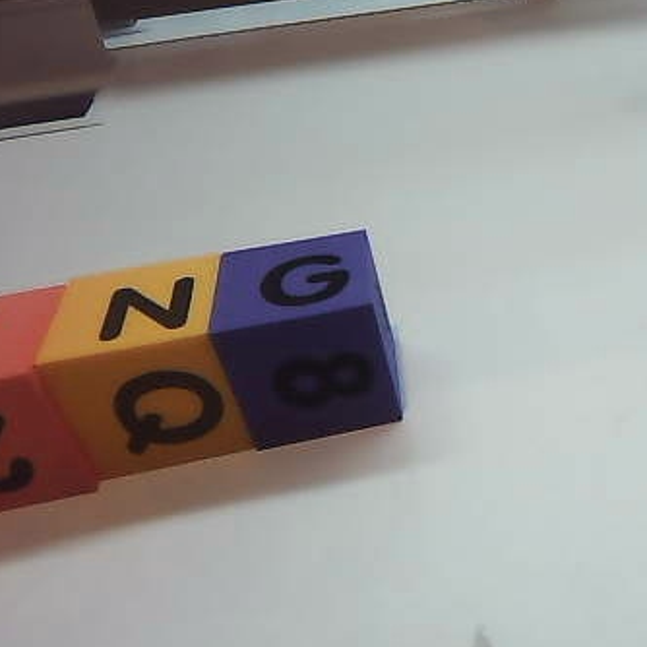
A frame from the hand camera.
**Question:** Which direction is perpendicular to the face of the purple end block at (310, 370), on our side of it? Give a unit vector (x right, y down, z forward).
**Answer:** x=-0.02, y=0.55, z=-0.83

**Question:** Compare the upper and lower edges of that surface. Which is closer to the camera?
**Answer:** upper

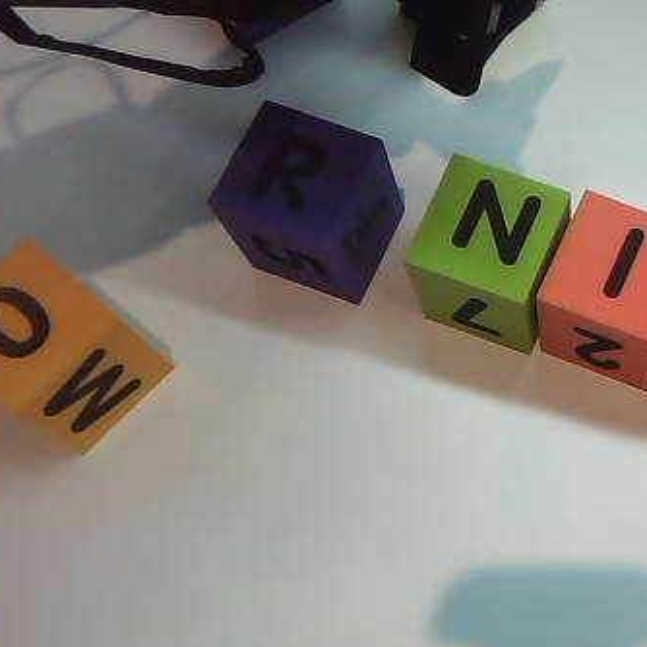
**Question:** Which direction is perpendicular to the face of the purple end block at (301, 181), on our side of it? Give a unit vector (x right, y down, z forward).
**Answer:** x=-0.24, y=-0.40, z=-0.88

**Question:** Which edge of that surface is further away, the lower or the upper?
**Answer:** upper

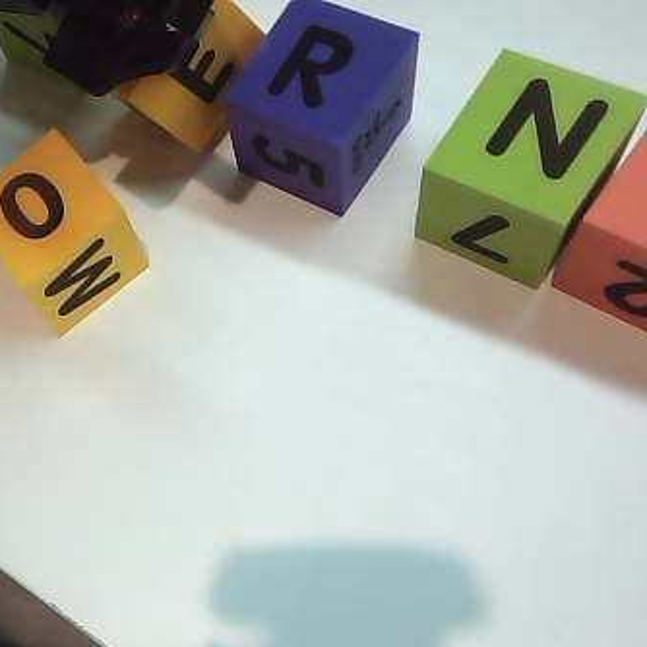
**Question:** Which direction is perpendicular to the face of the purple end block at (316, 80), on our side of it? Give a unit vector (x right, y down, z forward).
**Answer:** x=-0.04, y=-0.36, z=-0.93

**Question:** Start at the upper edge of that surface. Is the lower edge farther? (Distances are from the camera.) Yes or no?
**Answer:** no

